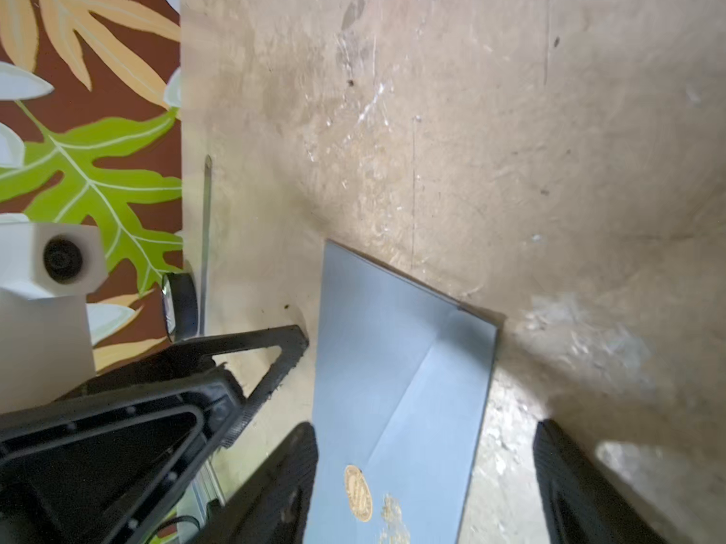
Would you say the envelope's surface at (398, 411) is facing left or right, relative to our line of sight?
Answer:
left
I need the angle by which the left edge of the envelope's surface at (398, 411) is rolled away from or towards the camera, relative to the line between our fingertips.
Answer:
43° away from the camera
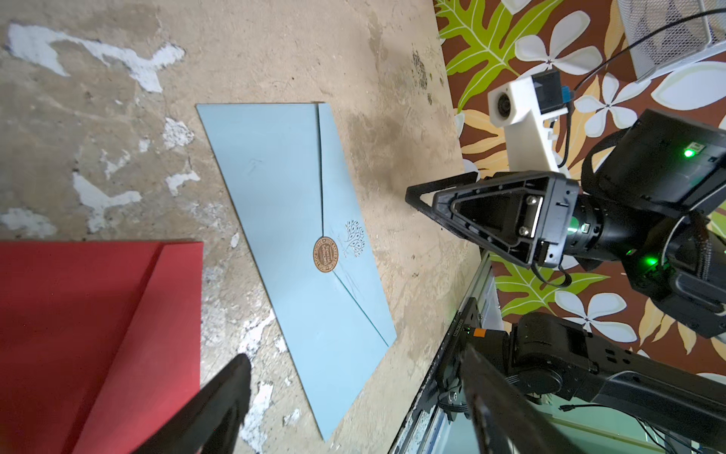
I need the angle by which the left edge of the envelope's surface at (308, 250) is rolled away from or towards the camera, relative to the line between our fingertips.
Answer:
51° towards the camera
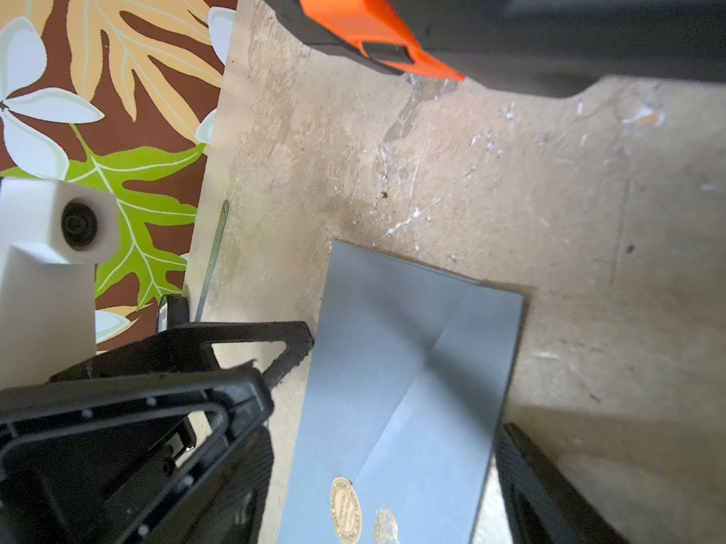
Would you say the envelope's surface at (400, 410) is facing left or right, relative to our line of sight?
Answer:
left
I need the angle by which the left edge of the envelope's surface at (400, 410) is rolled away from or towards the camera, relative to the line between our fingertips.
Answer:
46° away from the camera
